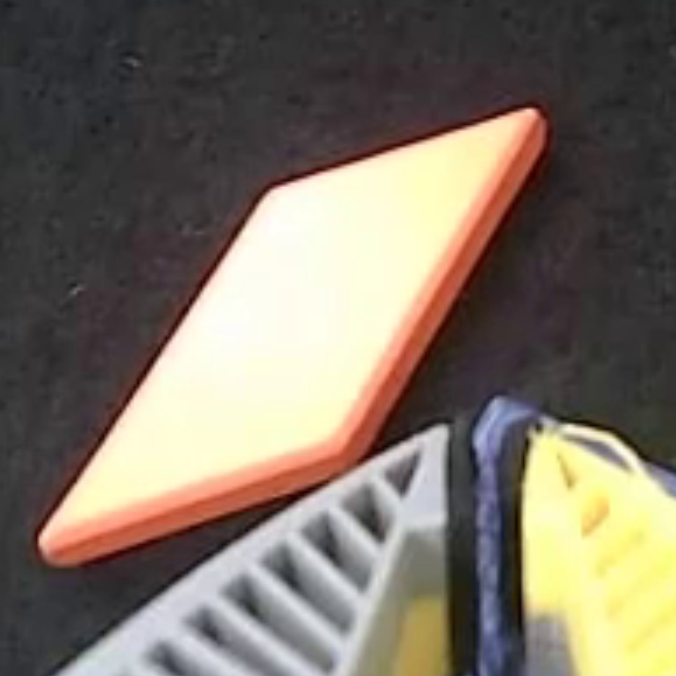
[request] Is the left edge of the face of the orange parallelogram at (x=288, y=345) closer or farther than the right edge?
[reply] farther
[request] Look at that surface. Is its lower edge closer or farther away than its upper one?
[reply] closer
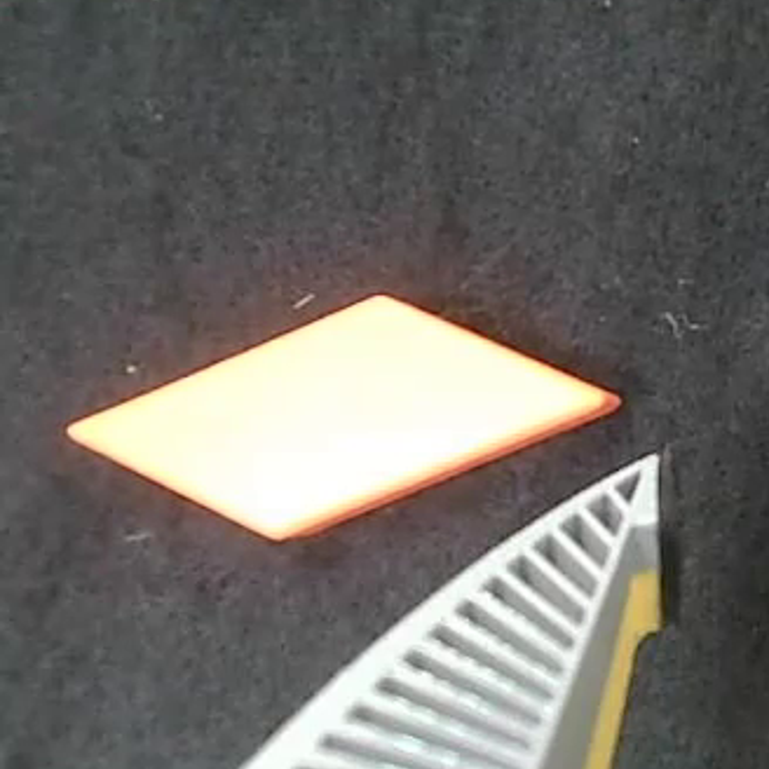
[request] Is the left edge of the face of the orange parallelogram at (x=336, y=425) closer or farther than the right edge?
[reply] farther
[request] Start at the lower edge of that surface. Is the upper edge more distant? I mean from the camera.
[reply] yes
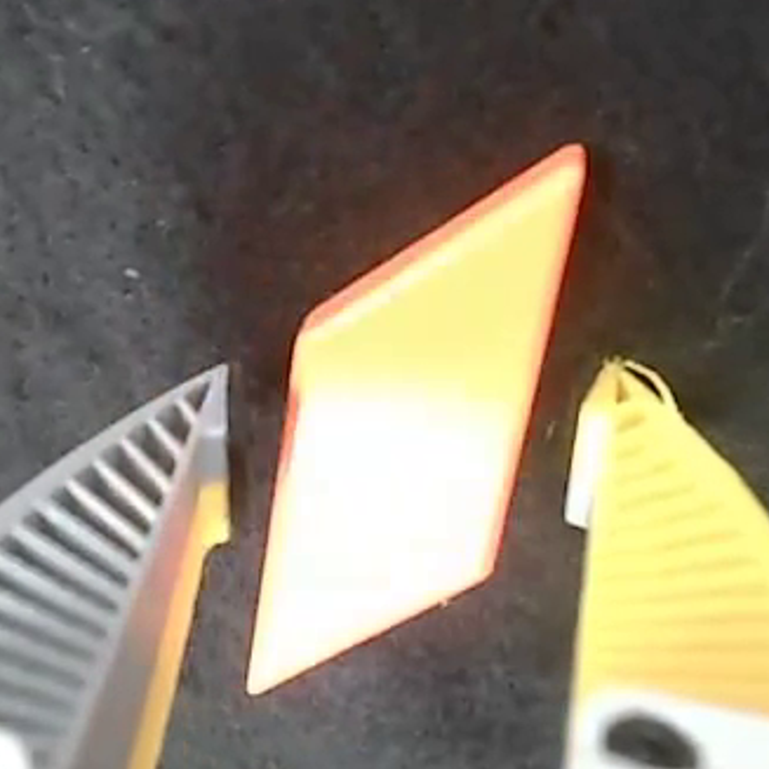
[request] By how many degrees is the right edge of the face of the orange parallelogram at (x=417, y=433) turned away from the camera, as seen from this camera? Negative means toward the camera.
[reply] -3
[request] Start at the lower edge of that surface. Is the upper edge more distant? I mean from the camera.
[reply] no
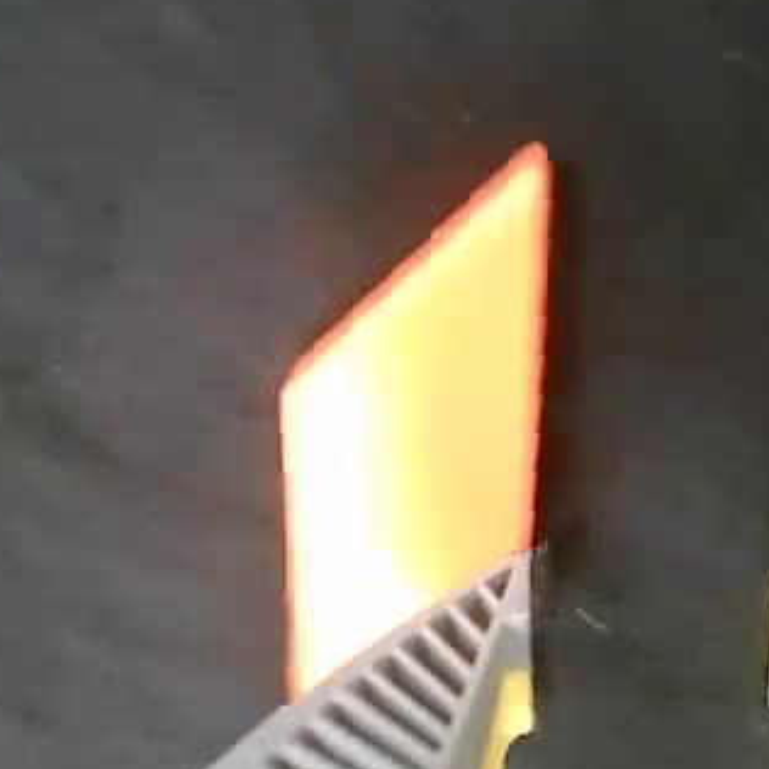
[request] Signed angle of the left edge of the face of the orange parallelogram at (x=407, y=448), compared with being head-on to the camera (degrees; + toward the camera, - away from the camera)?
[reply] -7
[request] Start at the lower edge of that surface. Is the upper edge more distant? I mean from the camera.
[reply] no
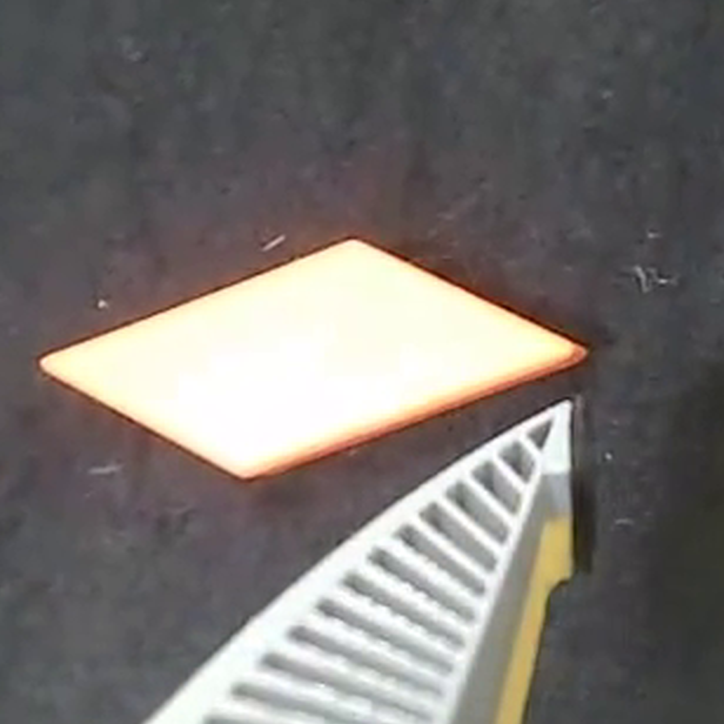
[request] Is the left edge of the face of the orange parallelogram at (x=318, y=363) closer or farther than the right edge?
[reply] farther
